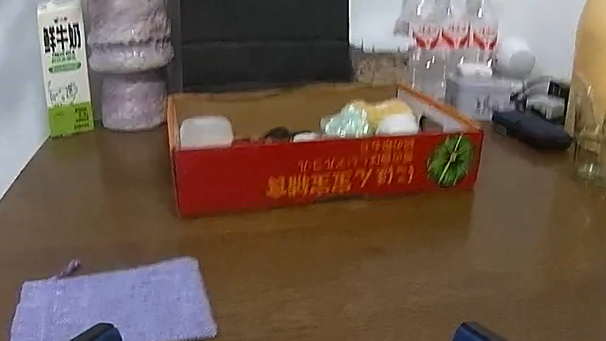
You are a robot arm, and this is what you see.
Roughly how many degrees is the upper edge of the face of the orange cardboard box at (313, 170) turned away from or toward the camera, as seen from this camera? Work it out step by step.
Normal (right, down, forward): (0.25, 0.41, -0.88)
Result: 25 degrees toward.
